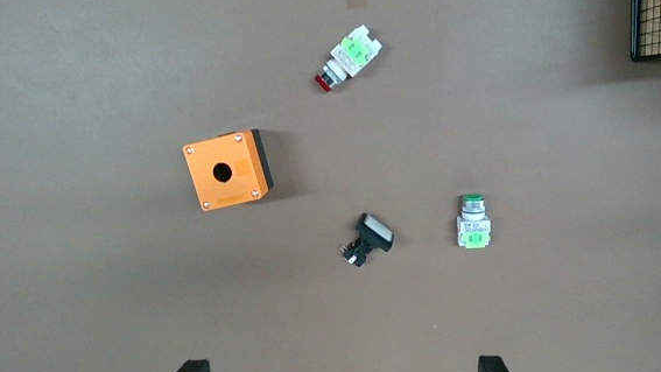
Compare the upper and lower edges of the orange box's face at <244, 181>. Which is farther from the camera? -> The lower edge.
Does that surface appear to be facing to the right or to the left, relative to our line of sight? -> To the left.
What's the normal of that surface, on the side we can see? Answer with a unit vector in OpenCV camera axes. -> [-0.11, 0.19, -0.98]
